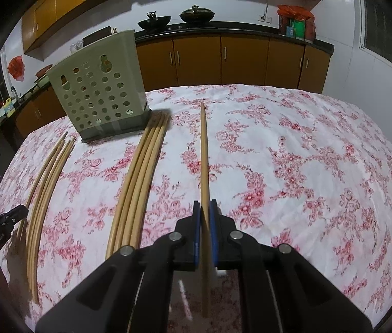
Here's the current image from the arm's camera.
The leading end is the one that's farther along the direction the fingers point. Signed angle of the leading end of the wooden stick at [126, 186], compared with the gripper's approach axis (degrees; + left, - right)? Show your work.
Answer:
Ends: upper [154, 115]; lower [108, 259]
Axis, lower to upper (right, down, forward): [0.06, -0.78, 0.63]
Fingers: [0.05, -0.25, 0.97]
Result: -2
